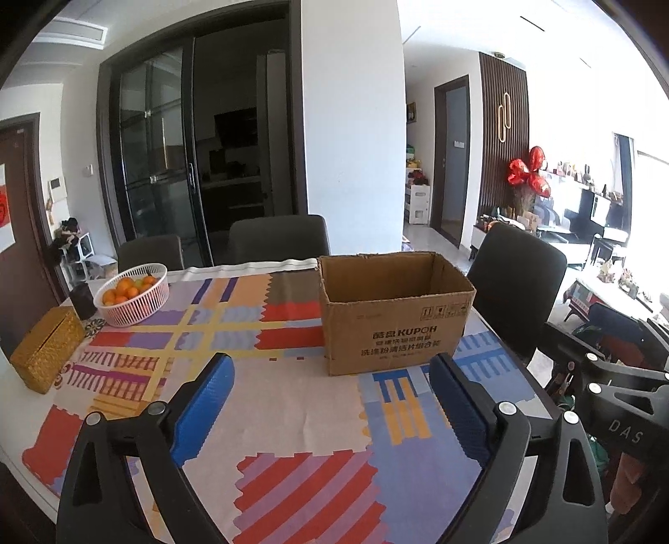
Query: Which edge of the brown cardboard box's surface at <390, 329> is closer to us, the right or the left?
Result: the left edge
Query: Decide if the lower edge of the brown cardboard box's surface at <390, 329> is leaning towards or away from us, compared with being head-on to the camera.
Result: away from us
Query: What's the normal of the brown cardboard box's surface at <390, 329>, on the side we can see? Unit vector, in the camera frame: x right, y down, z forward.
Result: [0.10, 0.48, -0.87]
